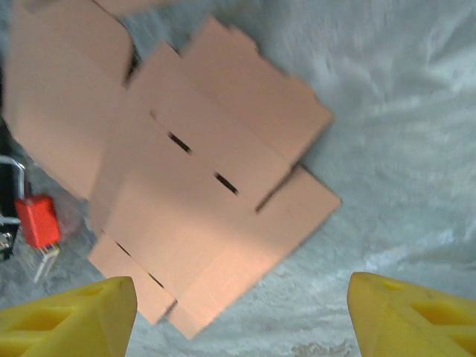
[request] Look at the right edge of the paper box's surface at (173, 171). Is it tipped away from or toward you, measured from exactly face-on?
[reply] Toward
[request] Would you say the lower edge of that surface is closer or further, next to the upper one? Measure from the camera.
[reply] Further
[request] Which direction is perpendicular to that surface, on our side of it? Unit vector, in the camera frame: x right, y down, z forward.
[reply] (-0.46, 0.30, -0.83)
